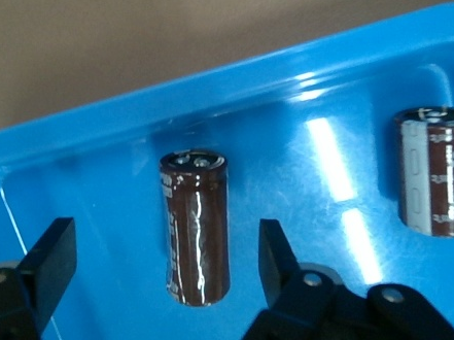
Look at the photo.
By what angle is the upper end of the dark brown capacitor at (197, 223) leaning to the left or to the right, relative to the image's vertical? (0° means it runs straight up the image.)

To the left by 5°

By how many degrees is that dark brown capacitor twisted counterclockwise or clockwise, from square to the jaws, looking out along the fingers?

Counterclockwise by 3°

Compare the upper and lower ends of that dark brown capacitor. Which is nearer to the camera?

The upper end

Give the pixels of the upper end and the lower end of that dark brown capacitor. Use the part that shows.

(191, 149) and (203, 305)

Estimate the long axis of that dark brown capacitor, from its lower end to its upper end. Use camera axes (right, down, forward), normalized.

x=-0.05, y=-0.92, z=-0.39

